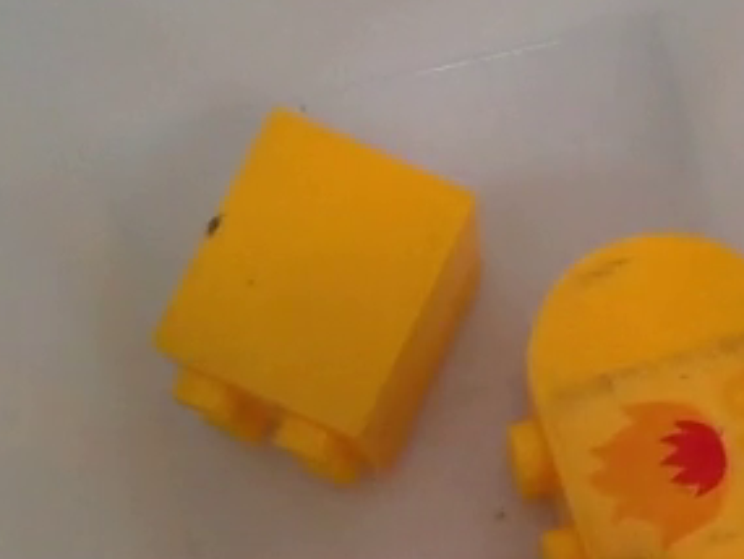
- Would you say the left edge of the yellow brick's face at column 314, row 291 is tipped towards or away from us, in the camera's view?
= away
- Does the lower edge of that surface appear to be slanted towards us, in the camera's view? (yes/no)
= yes
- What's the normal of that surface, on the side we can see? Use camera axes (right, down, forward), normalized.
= x=-0.11, y=-0.32, z=-0.94
